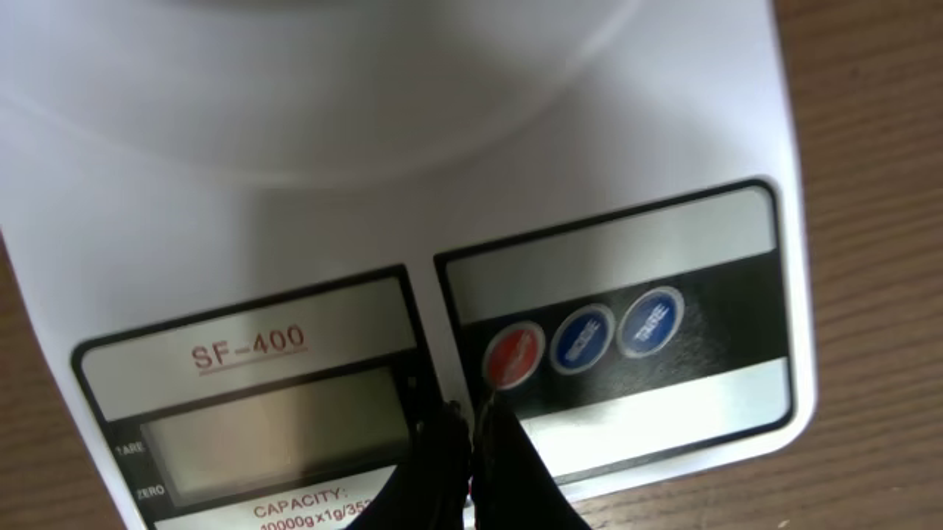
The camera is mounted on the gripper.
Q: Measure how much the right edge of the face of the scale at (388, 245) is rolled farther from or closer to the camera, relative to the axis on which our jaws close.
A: farther by 3 degrees
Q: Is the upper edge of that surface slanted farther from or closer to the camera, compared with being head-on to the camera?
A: closer
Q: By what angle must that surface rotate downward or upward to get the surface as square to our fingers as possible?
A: turn it down by 15 degrees
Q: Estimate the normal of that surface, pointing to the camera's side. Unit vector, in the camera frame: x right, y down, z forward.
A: x=0.04, y=0.19, z=-0.98
